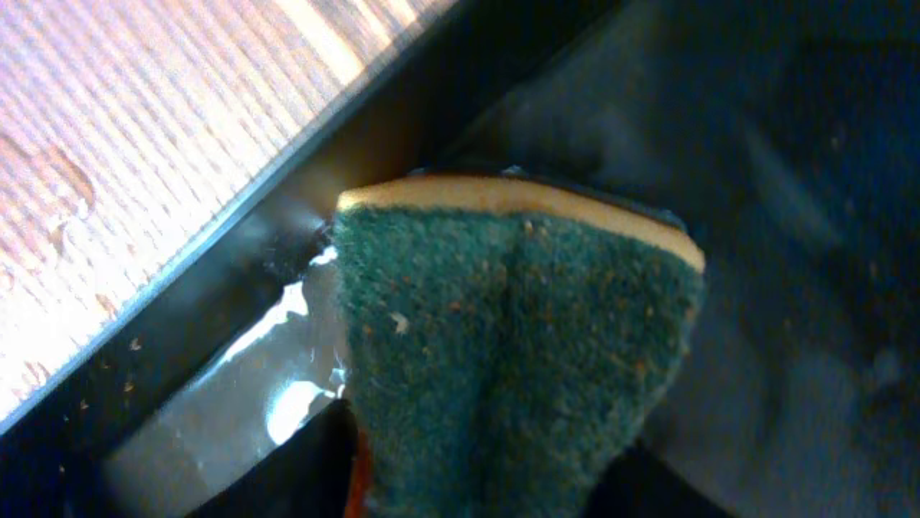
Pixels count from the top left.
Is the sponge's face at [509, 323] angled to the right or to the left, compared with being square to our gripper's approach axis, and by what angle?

9° left

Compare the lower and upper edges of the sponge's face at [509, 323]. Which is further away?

Lower

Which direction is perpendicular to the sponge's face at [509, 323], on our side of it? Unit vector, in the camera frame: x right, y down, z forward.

(-0.16, 0.19, -0.97)

